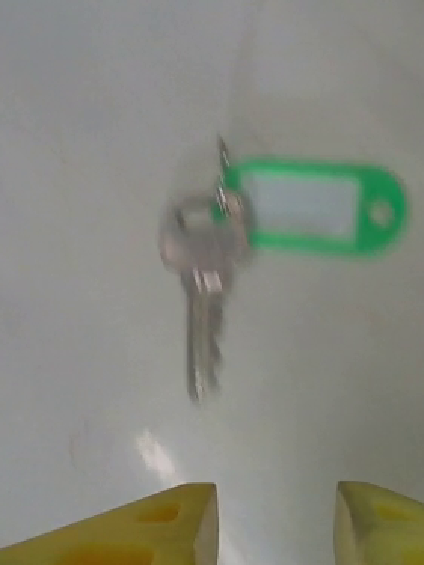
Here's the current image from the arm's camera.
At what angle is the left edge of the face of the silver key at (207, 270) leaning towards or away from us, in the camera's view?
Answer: 19° away
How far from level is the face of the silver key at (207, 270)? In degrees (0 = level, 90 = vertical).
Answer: 0°
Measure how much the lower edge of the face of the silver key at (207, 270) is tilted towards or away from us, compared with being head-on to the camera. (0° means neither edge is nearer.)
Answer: 10° towards
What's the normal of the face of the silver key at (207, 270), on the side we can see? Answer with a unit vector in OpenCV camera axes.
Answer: x=-0.32, y=-0.15, z=-0.94
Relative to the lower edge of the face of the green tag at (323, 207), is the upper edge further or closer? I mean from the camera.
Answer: Further
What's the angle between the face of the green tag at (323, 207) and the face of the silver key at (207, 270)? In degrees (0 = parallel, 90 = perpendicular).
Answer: 1°
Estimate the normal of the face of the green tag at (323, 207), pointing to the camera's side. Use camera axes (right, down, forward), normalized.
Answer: x=-0.31, y=-0.14, z=-0.94
